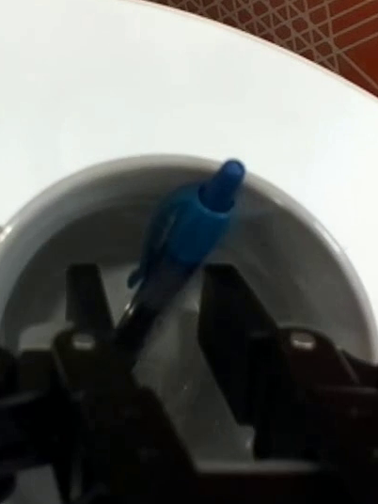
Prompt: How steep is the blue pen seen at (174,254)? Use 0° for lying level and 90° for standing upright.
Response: 55 degrees.

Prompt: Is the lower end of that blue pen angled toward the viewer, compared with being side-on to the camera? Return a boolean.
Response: False

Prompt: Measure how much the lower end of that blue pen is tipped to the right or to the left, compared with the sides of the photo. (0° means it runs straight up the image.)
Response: Left by 30 degrees.

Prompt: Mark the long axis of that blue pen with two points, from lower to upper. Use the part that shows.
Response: (118,349) and (231,157)

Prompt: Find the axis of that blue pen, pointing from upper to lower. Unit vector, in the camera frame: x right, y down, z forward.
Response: [-0.36, 0.61, 0.70]

